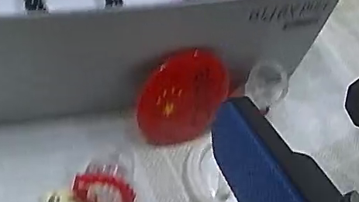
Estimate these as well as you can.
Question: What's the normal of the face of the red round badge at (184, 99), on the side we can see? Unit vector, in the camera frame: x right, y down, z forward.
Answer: [0.47, 0.44, -0.77]

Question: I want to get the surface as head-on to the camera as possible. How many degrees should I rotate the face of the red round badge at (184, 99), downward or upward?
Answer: Turn it 29° up.

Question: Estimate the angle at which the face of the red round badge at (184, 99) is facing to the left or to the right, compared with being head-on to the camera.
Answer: 32° right.

